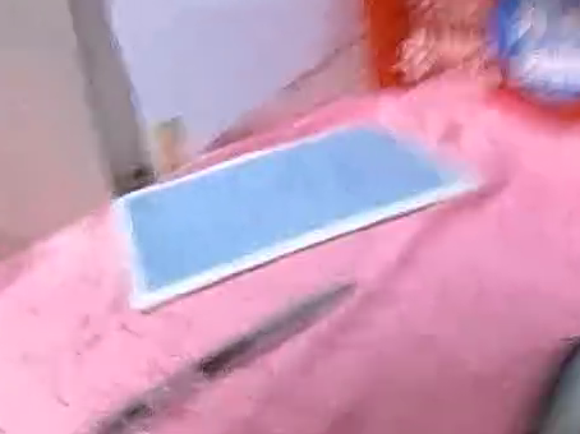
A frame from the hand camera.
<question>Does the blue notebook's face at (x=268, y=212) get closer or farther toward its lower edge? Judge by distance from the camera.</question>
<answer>Closer.</answer>
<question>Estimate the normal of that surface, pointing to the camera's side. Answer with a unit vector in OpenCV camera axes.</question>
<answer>x=-0.23, y=-0.90, z=-0.38</answer>
